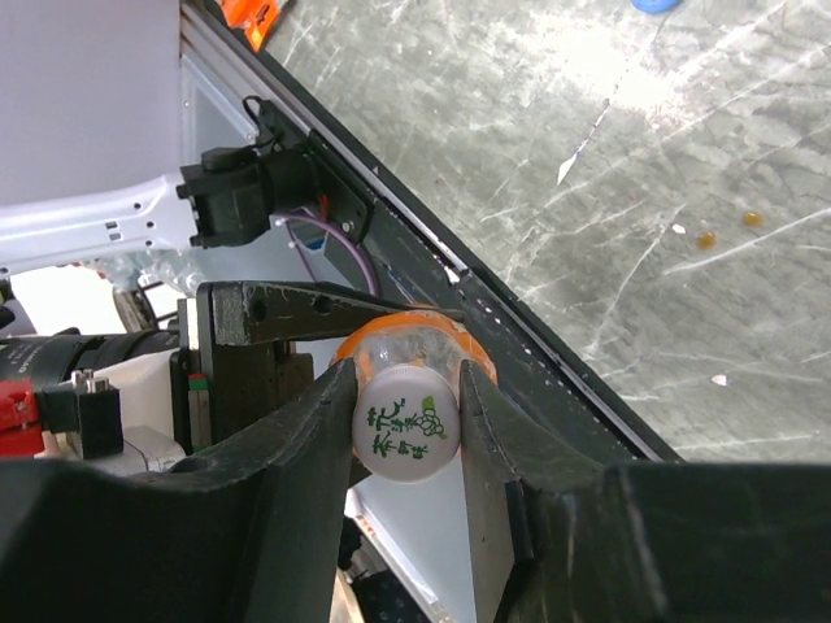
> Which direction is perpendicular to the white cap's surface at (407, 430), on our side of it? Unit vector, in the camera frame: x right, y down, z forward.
x=-0.02, y=0.00, z=-1.00
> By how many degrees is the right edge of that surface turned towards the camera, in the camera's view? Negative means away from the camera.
2
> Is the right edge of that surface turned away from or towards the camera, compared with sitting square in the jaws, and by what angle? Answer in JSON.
{"direction": "away", "degrees": 1}
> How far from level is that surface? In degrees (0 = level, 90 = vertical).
51°
